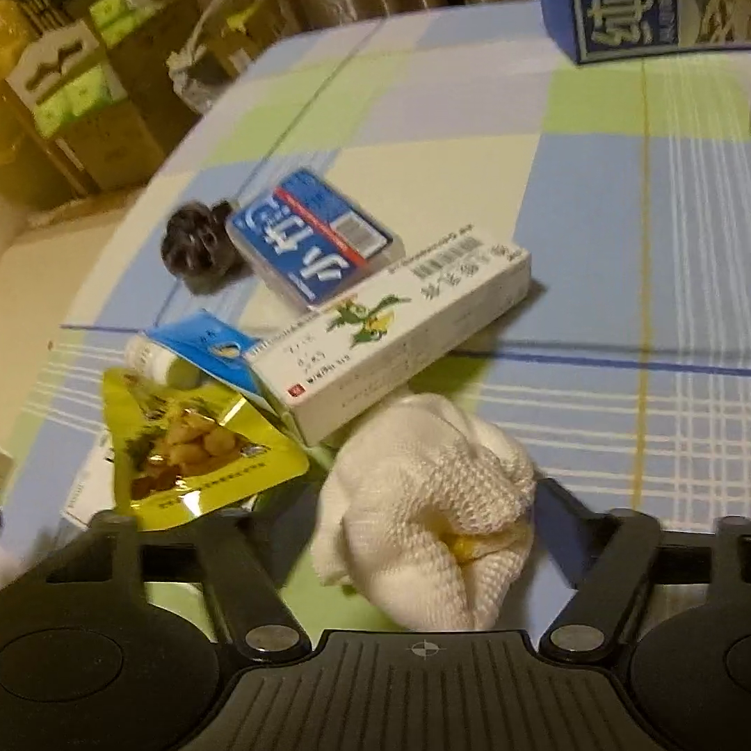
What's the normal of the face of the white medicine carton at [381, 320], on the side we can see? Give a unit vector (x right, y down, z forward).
x=-0.14, y=-0.65, z=-0.75
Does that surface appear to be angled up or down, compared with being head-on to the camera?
Up.
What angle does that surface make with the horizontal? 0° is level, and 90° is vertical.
14 degrees.
